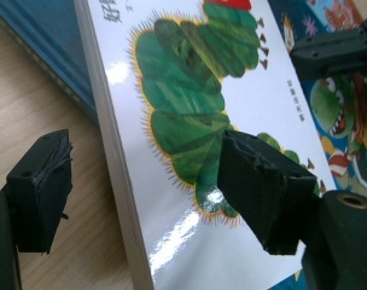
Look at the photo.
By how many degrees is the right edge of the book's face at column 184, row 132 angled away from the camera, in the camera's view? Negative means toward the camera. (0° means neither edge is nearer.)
40
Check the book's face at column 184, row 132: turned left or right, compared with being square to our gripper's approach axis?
Right.
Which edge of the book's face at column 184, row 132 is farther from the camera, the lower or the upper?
Upper.
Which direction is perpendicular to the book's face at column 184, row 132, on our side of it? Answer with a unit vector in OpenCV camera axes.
x=0.62, y=-0.24, z=-0.75
